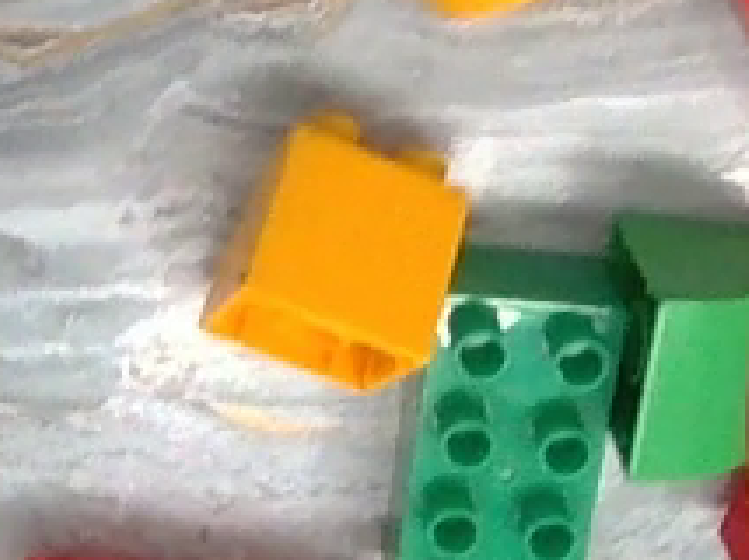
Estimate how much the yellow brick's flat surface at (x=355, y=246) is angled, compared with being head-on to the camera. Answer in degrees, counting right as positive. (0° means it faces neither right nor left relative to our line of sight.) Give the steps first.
Normal (right, down, forward): (0.27, -0.19, -0.94)
Result: 15
